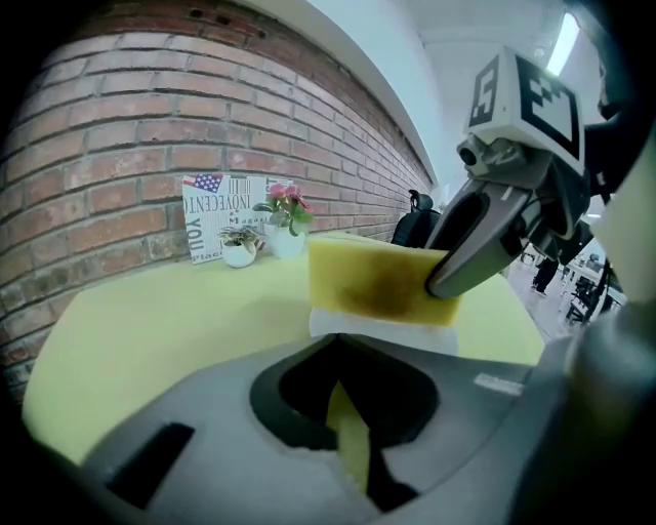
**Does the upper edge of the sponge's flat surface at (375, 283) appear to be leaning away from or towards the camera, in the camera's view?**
towards the camera

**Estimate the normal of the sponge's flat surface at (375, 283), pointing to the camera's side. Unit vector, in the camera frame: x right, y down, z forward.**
x=-0.29, y=0.25, z=-0.92

